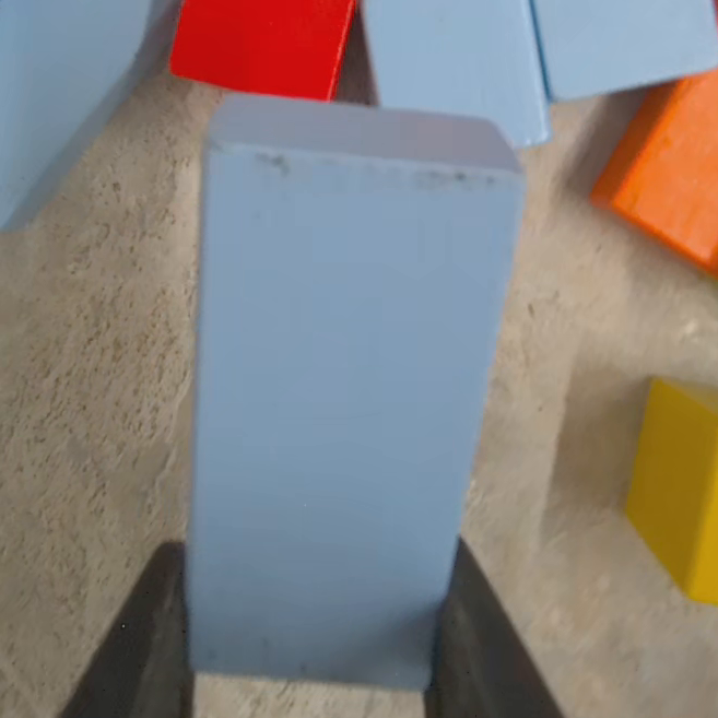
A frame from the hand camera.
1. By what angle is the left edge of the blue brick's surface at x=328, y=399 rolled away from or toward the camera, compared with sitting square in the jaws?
2 degrees away from the camera
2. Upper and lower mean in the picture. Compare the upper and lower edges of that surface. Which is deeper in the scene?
the lower edge
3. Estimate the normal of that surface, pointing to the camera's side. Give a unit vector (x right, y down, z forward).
x=0.02, y=0.54, z=-0.84
